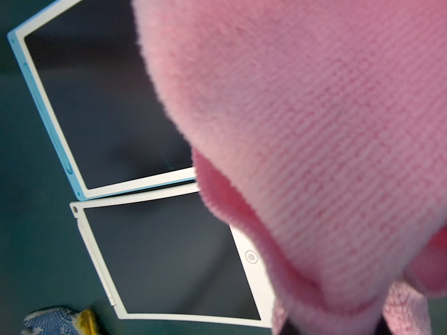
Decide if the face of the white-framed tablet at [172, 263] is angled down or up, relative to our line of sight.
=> down
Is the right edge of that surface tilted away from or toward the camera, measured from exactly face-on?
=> toward
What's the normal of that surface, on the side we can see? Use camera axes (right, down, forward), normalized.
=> [-0.60, 0.34, -0.73]
